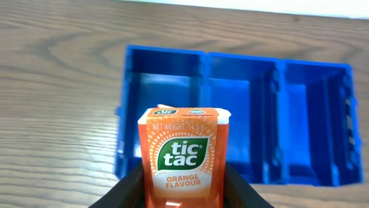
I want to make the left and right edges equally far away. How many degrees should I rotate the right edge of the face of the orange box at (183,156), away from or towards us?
0°

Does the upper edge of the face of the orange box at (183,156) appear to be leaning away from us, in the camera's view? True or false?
false

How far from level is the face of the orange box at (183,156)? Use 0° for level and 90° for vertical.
23°

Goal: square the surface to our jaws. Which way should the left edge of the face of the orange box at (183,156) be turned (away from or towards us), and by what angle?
turn it 3° away from us

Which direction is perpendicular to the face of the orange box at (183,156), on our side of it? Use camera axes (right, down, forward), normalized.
(0.01, 0.21, -0.98)

